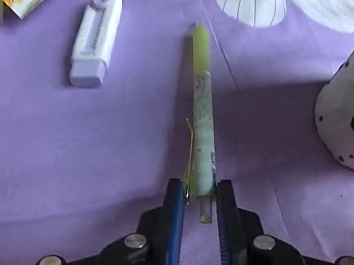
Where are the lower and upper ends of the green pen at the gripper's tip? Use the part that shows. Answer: 206,223 and 199,24
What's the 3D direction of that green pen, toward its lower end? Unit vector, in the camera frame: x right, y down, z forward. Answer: [-0.01, 0.91, -0.42]
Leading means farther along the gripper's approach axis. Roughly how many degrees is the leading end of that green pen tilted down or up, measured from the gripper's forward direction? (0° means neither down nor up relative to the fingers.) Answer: 47° up
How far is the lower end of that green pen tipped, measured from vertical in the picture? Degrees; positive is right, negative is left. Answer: 2
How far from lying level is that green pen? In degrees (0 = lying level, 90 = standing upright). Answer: 3°
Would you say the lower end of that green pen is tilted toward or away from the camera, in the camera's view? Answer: toward
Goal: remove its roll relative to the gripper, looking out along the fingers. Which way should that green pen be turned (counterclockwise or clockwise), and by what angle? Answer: turn it 3° clockwise
